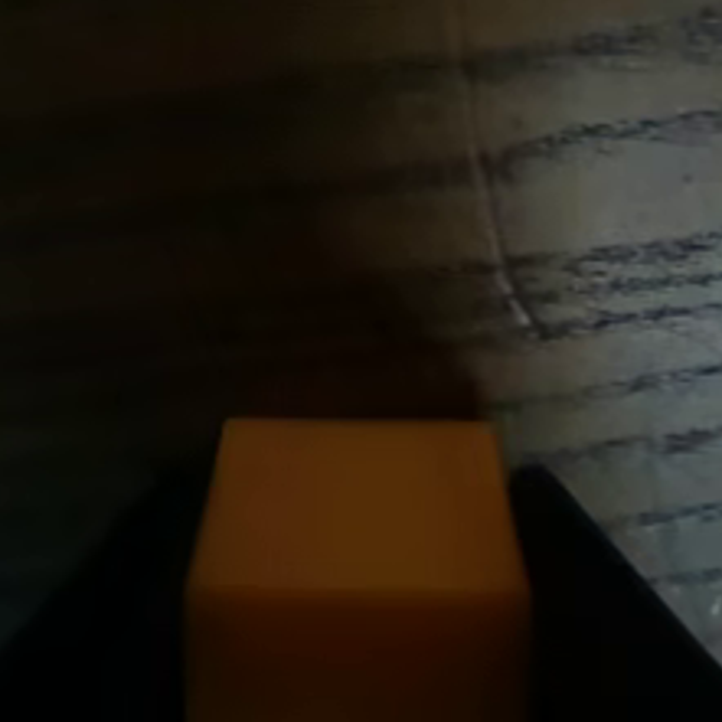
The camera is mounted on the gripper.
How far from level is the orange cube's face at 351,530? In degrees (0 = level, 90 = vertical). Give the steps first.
Normal (right, down, forward): x=0.04, y=-0.86, z=-0.50
Up: x=0.07, y=0.41, z=-0.91
Result: 84 degrees
